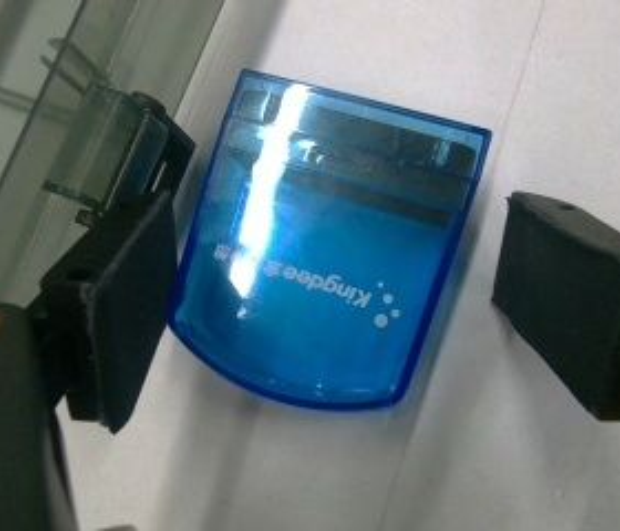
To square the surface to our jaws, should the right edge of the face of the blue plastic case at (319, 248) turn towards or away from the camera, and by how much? Turn it 6° away from the camera.
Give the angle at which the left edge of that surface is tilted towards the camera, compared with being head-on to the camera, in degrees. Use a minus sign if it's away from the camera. -4
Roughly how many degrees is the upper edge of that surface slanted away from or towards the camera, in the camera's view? 9° away from the camera.
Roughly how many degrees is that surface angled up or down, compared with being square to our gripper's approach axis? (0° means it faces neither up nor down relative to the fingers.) 25° up.
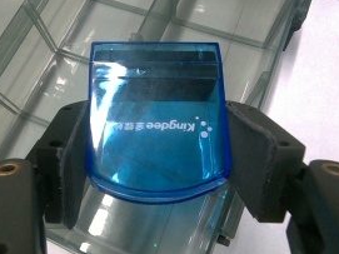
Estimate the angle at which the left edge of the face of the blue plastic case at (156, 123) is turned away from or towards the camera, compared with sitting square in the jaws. 2° away from the camera.
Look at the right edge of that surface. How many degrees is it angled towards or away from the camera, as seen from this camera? 2° away from the camera.
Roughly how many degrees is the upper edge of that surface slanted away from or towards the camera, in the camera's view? 16° away from the camera.
